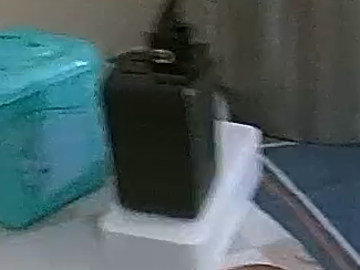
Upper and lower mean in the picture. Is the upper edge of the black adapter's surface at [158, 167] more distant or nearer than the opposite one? Nearer.
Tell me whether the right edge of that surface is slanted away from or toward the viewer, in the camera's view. Toward the viewer.
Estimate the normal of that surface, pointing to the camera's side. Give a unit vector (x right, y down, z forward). [-0.23, 0.49, -0.84]
